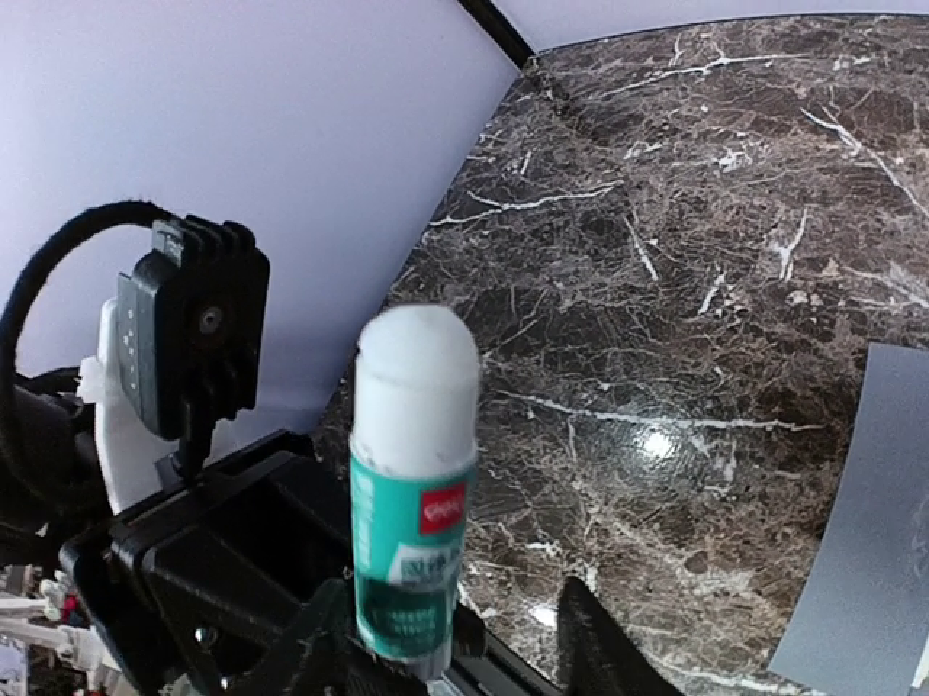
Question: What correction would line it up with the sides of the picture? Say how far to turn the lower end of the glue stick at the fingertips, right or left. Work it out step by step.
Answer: Ends: lower <400, 679>; upper <423, 304>
Result: Turn it 4 degrees right.

